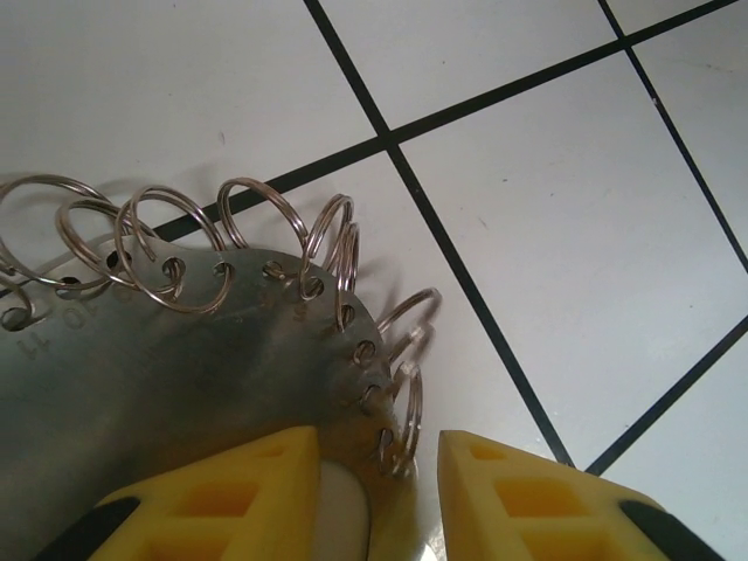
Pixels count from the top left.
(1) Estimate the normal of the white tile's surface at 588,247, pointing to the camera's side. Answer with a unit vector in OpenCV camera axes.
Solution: [0.33, -0.18, -0.93]
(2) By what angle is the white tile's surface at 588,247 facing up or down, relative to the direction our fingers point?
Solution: 37 deg up
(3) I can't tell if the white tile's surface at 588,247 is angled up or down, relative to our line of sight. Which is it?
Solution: up
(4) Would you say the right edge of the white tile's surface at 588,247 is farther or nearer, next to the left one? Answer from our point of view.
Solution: farther
